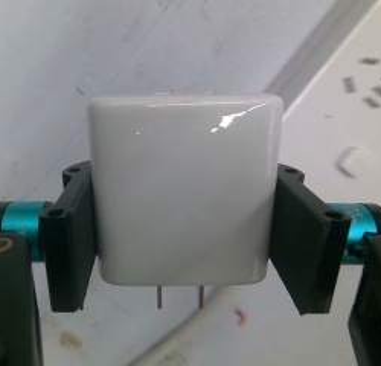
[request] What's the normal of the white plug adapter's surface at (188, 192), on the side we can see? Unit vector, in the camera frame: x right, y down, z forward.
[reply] x=0.09, y=0.27, z=-0.96
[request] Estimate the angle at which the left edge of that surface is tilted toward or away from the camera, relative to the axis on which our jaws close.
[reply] 2° away
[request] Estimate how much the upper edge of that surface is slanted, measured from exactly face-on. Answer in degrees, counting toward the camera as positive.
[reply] 17
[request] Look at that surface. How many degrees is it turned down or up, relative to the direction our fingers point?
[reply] 2° up
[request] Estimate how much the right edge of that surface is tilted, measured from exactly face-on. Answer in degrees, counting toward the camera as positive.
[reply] -5
